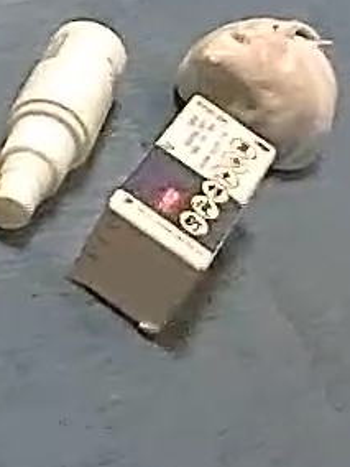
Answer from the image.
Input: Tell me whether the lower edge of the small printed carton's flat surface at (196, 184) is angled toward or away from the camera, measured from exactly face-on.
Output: Toward
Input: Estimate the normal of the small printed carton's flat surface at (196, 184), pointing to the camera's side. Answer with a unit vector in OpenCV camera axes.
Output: (0.46, -0.62, -0.64)
